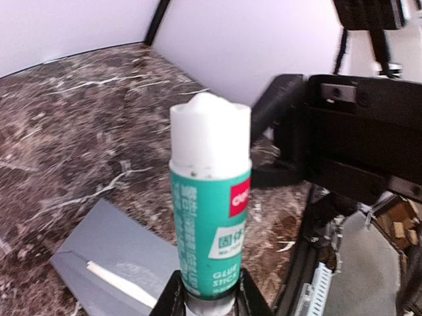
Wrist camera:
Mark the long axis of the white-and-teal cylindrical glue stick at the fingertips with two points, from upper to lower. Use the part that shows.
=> (209,93) and (210,315)
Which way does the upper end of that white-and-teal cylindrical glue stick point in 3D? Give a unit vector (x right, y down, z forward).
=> (-0.01, -0.94, -0.33)
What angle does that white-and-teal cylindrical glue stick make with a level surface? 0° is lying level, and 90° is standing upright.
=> 52°.
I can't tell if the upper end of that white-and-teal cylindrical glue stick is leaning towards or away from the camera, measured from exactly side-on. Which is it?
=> Towards.
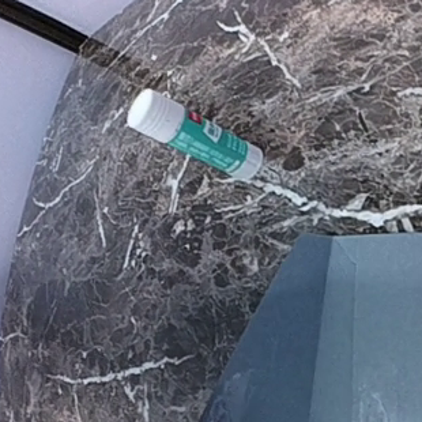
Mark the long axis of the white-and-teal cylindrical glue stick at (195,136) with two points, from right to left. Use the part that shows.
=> (258,170) and (132,104)
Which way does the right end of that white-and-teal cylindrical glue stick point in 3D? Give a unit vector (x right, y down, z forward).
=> (0.76, 0.32, 0.57)
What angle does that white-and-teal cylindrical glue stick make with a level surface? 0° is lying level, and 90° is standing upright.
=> 90°.
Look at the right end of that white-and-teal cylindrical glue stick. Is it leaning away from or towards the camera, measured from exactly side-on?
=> Away.
